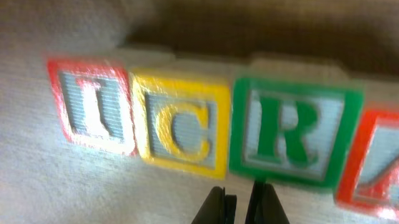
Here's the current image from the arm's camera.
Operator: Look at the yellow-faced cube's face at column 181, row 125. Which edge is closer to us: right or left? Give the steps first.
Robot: Normal (right, down, forward): [-0.40, 0.35, -0.85]
Result: the right edge
